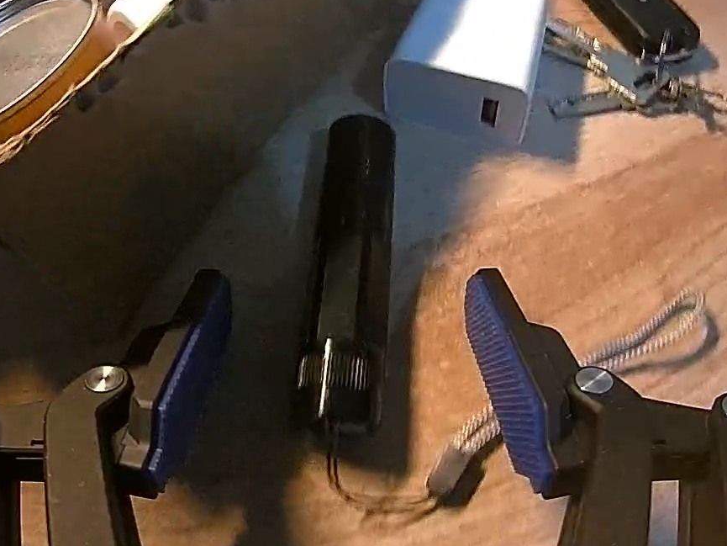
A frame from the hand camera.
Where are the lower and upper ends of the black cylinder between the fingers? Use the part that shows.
(x=333, y=432) and (x=362, y=115)
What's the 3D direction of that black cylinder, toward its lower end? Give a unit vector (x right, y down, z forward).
[-0.06, 0.88, -0.47]
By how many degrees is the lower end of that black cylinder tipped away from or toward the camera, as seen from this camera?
30 degrees toward
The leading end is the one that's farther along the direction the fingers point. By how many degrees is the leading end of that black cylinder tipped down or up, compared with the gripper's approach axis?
33 degrees up
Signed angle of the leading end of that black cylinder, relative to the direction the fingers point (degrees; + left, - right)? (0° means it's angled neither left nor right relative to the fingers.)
-5
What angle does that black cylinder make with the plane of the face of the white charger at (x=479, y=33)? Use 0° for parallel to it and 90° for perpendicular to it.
2 degrees
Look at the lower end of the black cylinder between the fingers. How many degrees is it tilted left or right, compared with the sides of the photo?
5 degrees left
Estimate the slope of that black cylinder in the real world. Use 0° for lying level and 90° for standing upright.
3 degrees
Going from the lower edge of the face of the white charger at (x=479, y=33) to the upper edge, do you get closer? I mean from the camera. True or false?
false
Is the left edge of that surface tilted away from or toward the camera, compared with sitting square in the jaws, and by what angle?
4 degrees away
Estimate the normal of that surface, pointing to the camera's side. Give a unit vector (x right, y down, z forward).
[-0.03, -0.43, -0.90]
